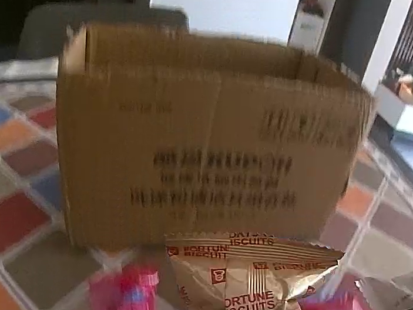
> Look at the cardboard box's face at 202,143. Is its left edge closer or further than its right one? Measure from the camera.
Closer
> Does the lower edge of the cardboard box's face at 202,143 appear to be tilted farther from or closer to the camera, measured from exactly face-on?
Farther
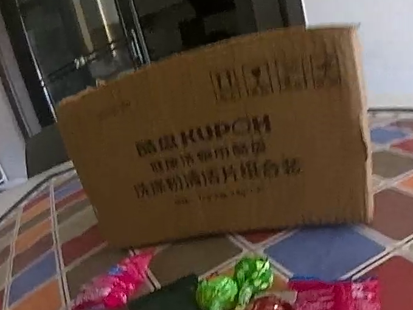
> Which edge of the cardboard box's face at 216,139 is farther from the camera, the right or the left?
Left
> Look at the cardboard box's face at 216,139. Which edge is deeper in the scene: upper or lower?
Lower
